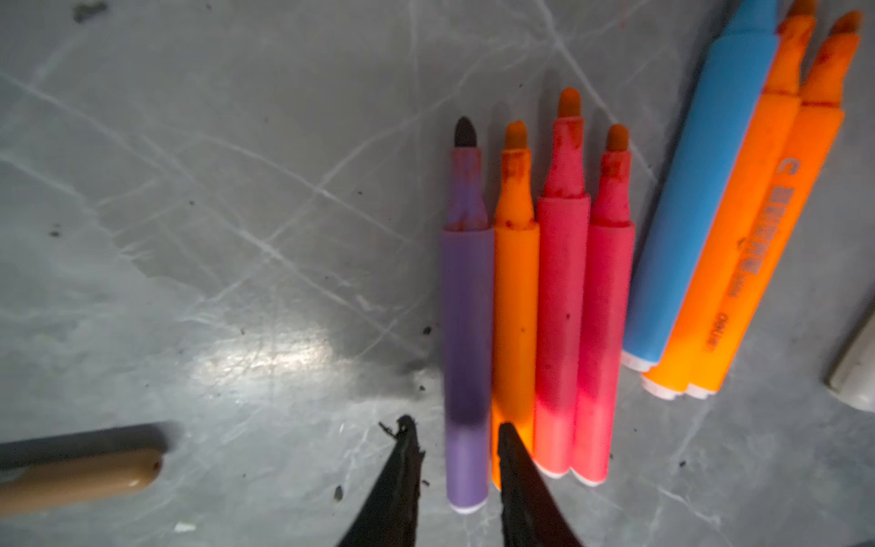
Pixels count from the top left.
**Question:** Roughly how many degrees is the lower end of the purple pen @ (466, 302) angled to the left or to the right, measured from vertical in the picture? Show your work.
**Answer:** Ends: lower (467, 513); upper (466, 117)
Result: 0°

